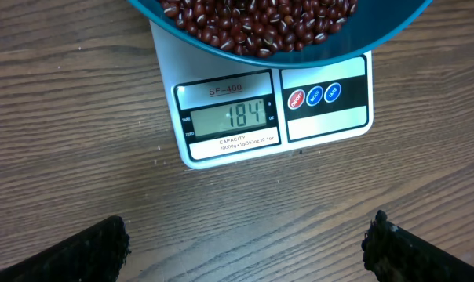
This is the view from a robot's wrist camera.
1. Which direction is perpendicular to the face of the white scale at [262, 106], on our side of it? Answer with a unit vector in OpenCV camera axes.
[0.11, 0.22, -0.97]
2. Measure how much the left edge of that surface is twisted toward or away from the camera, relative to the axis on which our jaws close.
toward the camera by 10 degrees
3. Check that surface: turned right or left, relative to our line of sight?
right
